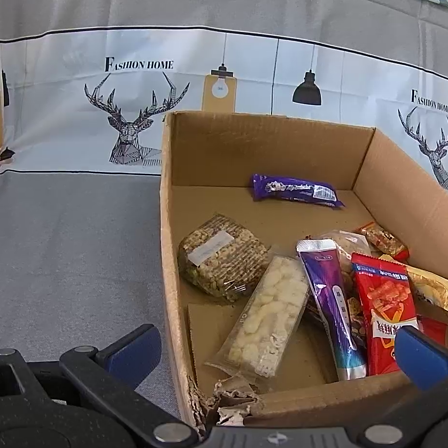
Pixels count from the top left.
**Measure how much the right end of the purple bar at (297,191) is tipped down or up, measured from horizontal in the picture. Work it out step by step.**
Ends: right (343,197); left (250,185)
Result: 7 degrees down

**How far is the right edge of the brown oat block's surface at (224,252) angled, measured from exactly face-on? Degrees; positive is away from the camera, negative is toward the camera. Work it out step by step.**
Normal (right, down, forward): x=0.17, y=-0.73, z=-0.66
Result: 13

